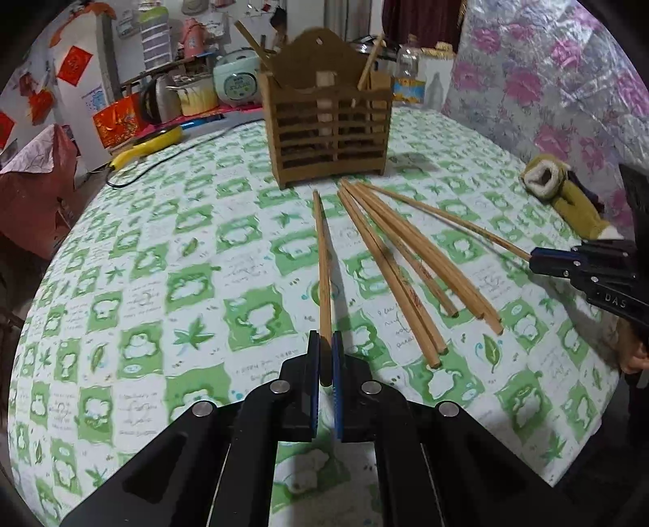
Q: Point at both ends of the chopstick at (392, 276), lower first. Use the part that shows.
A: (438, 365) and (339, 189)
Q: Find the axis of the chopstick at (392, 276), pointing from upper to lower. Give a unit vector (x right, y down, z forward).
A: x=0.25, y=0.69, z=-0.68
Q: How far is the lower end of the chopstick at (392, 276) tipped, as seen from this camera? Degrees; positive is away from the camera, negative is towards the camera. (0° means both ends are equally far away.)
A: -41
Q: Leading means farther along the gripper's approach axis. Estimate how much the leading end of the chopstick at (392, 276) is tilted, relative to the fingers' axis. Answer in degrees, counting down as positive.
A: -33
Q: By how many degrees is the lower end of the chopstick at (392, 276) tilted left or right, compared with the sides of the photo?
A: 29 degrees right.
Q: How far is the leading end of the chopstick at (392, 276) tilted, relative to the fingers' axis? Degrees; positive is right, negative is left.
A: -17
